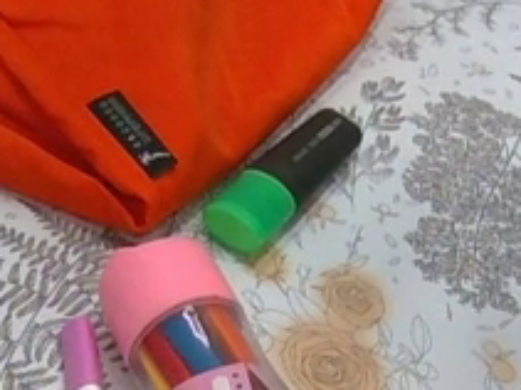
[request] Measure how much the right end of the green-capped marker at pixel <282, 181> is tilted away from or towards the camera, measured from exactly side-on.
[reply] 54° away from the camera
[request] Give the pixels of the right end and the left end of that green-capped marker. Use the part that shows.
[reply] <350, 116> and <217, 243>
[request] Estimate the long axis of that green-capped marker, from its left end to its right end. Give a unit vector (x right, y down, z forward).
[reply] x=0.46, y=-0.41, z=0.79
